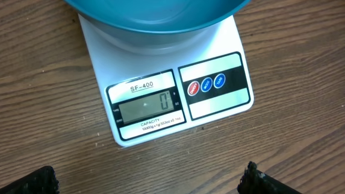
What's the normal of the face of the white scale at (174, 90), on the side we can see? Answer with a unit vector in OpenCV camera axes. (0.21, -0.01, -0.98)
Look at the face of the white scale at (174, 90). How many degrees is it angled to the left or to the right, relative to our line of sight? right by 13°
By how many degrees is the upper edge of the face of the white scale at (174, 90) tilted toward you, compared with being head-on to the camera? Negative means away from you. -3
